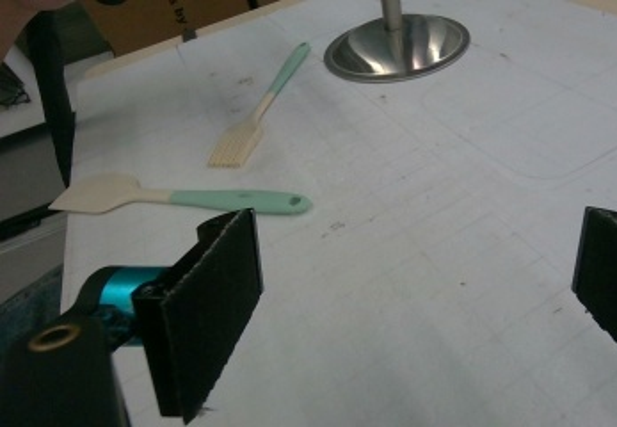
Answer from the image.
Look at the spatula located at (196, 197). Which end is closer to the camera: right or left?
The right end.
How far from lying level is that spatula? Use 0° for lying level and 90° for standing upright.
2 degrees.
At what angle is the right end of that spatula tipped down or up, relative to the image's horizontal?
Down by 4 degrees.
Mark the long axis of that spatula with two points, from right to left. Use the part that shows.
(310, 205) and (51, 187)
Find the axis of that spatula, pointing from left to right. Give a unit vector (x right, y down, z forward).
x=0.88, y=0.07, z=-0.47
